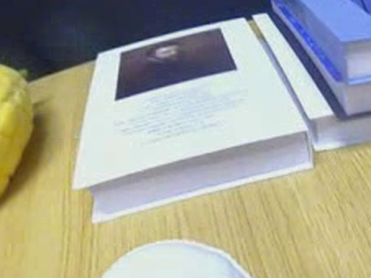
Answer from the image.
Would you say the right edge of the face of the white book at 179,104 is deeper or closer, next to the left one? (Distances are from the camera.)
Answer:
Closer
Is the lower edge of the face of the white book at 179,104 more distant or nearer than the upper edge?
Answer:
Nearer
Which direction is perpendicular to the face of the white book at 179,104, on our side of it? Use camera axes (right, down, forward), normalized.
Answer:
(-0.29, -0.80, -0.53)
